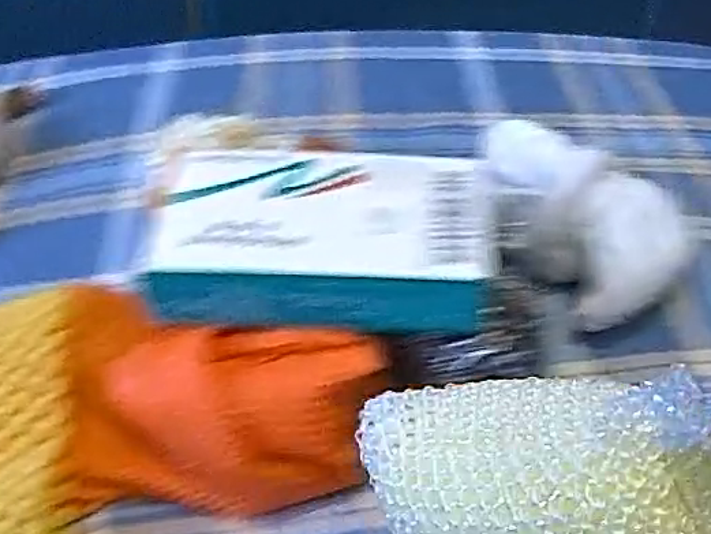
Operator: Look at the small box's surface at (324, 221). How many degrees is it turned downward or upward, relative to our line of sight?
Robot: 48 degrees up.
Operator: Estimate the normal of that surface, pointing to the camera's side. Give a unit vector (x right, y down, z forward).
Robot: (0.00, -0.71, -0.71)
